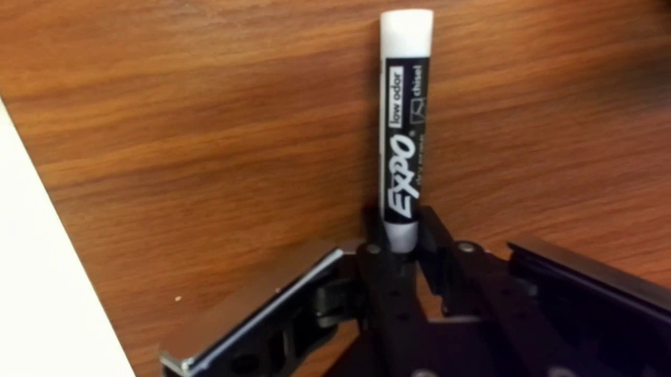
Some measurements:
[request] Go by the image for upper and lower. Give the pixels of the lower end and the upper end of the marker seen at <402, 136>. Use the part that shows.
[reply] <398, 252> and <407, 9>
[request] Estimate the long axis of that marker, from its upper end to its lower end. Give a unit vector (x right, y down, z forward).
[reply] [0.04, 0.92, 0.39]
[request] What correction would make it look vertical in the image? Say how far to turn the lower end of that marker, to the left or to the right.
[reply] Turn it right by 2°
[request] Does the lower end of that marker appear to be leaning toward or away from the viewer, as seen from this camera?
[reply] Away
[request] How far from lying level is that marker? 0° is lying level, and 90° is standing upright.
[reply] 3°
